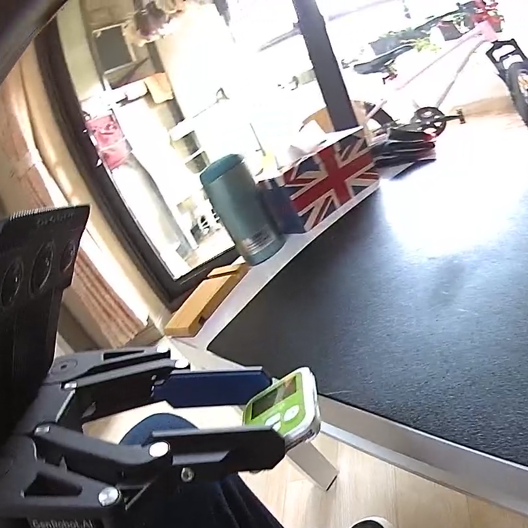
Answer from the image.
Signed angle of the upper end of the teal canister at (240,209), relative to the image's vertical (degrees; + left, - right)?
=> 25
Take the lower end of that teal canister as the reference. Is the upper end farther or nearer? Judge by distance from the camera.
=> nearer
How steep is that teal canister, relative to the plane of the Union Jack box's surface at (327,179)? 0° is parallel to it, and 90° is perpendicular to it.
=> 0 degrees
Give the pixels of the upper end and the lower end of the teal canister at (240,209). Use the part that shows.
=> (218,158) and (265,259)
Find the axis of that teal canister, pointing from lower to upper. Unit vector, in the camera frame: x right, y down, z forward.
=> (-0.47, -0.82, -0.32)
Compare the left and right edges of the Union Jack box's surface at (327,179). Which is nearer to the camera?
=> left
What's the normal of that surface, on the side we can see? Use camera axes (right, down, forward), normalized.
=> (0.48, 0.06, -0.88)
